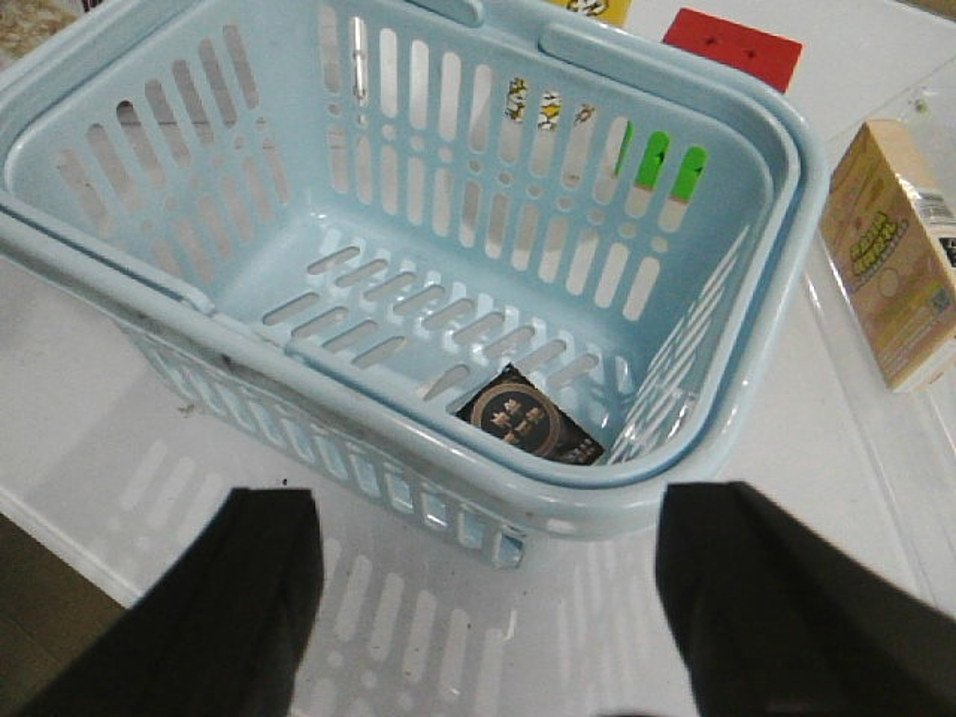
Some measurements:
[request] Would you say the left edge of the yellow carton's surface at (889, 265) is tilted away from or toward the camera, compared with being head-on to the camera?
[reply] Away.
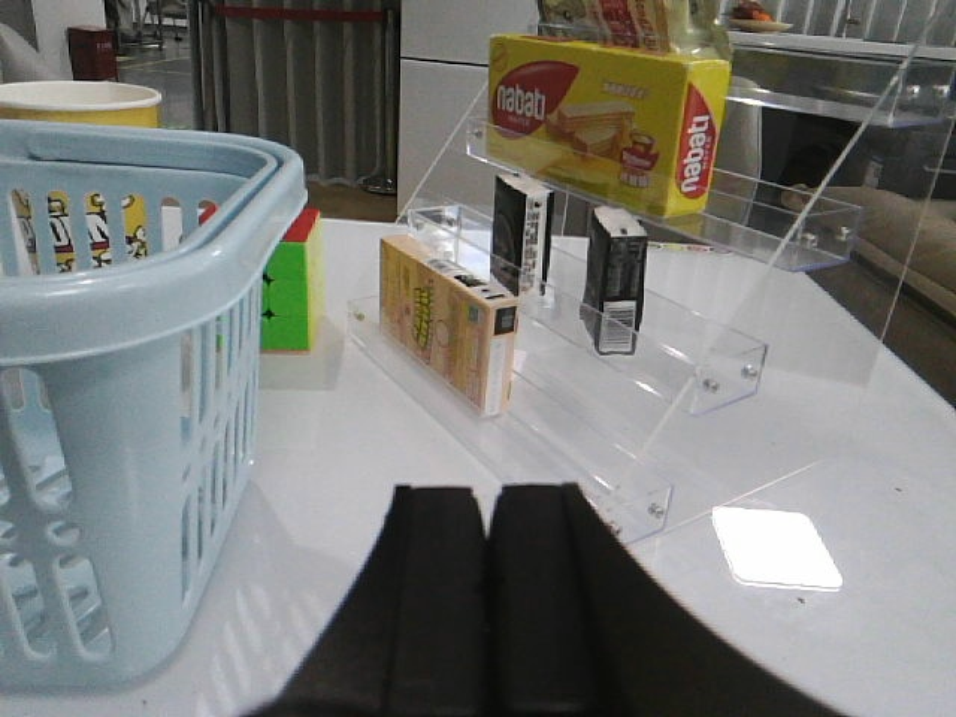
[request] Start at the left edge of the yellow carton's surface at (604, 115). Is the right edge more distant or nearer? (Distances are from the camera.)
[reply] Nearer.
